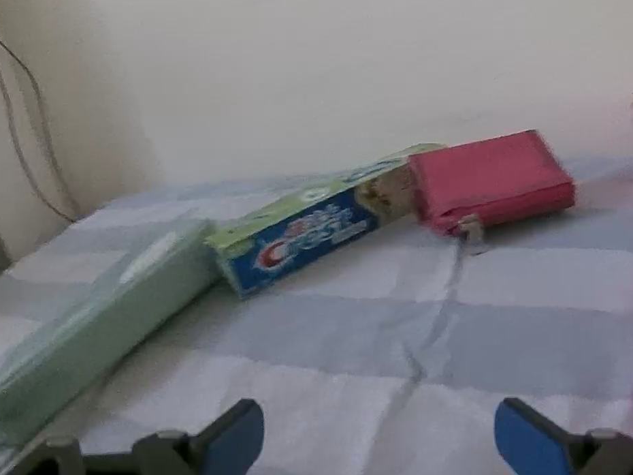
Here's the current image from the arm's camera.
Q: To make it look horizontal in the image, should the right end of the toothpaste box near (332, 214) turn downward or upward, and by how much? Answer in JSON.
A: {"turn": "down", "degrees": 26}
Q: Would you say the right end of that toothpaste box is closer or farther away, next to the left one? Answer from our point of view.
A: farther away
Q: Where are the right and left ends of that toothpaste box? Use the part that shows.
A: (447, 162) and (220, 270)
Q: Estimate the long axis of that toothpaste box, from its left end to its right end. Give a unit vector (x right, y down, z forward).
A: [0.84, -0.42, 0.34]
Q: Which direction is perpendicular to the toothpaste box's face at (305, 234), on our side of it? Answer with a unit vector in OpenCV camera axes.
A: [0.46, 0.11, -0.88]
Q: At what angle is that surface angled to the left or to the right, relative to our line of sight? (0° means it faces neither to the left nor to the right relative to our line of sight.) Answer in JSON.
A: {"direction": "right", "degrees": 26}
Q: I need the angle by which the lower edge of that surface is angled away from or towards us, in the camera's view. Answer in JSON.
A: {"direction": "away", "degrees": 7}
